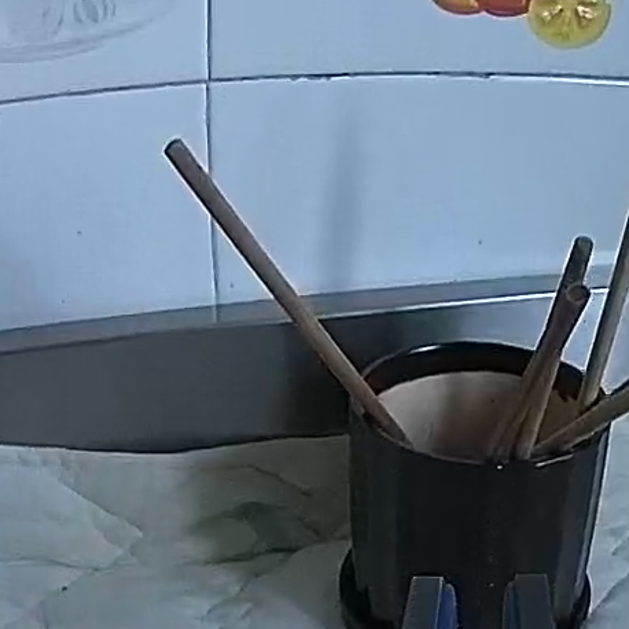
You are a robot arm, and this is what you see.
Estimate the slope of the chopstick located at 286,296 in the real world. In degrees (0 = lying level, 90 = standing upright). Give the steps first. Ends: lower 406,449; upper 169,141
Axis, upper to lower (right, down, forward): [0.57, 0.74, 0.35]
Up: [-0.02, -0.92, -0.40]
Result: 56°
